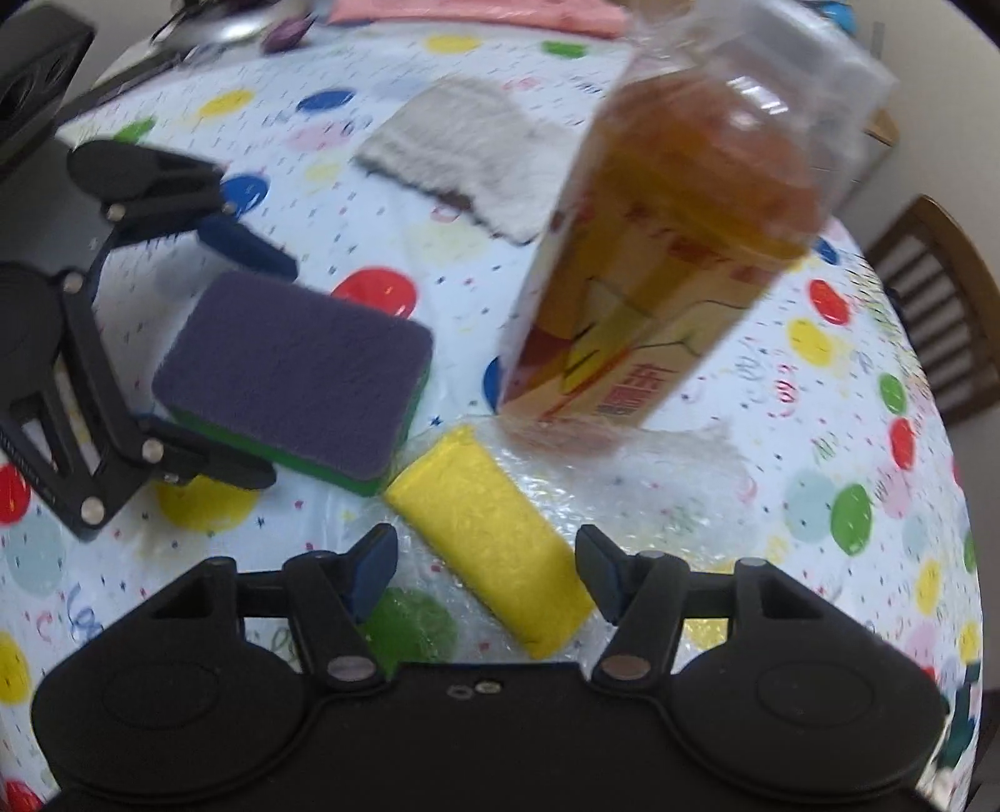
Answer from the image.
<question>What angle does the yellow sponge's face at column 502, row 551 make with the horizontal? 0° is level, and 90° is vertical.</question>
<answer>2 degrees</answer>
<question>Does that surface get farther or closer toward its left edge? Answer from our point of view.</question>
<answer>closer</answer>
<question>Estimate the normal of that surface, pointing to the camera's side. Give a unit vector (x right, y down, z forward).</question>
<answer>x=0.17, y=-0.41, z=-0.90</answer>
